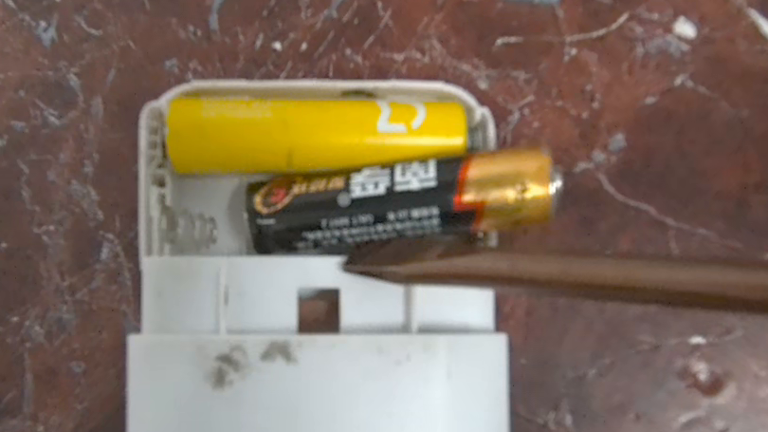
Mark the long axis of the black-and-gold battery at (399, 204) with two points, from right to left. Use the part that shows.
(560, 189) and (247, 218)
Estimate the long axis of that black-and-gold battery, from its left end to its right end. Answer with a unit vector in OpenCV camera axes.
(0.98, -0.08, -0.20)
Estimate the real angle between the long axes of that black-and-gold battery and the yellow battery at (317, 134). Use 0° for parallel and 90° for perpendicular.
12°
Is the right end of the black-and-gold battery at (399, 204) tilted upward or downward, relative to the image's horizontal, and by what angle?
5° upward
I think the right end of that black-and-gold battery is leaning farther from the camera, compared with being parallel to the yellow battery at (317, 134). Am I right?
No
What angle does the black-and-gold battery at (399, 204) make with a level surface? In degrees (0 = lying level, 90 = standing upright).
5°
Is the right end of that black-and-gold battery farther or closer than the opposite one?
Closer
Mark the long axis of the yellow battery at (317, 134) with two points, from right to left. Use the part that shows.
(468, 127) and (165, 141)
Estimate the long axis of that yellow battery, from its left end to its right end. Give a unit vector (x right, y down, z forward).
(1.00, -0.03, 0.01)
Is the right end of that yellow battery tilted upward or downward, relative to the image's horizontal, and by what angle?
3° upward
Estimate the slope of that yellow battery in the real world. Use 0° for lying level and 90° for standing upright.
8°
